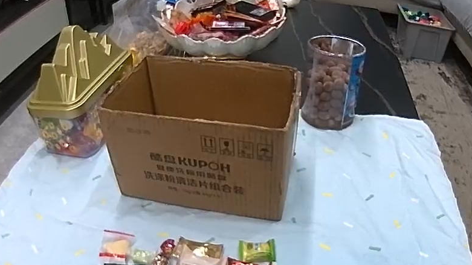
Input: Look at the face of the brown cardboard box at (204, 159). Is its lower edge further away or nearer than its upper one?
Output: further away
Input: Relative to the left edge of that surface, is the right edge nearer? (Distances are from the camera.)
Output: yep
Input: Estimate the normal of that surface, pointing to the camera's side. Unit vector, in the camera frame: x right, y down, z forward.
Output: [-0.25, 0.60, -0.76]
